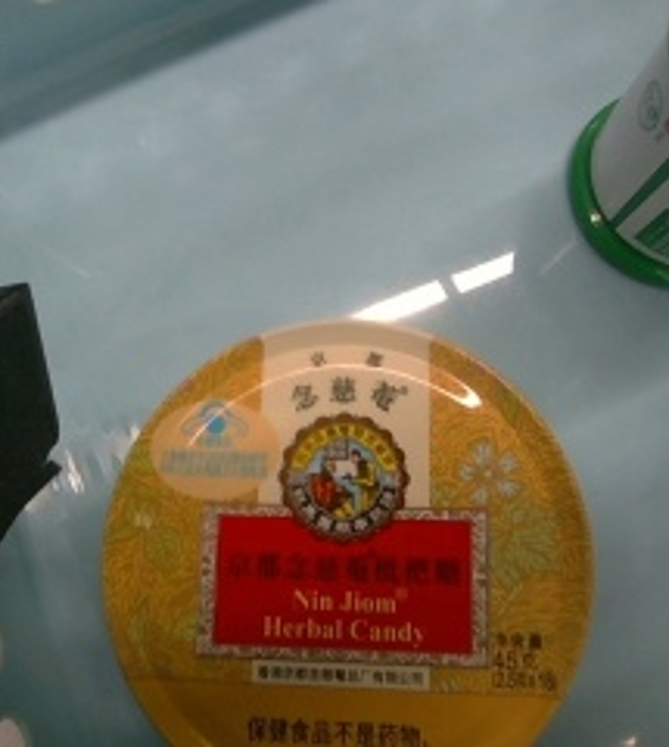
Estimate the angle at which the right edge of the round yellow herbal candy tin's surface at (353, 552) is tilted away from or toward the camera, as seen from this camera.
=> 2° toward the camera
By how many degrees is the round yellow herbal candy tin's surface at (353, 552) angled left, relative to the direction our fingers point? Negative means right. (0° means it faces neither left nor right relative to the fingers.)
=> 3
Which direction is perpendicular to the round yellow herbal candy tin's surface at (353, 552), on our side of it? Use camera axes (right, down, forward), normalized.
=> [-0.05, -0.17, -0.98]
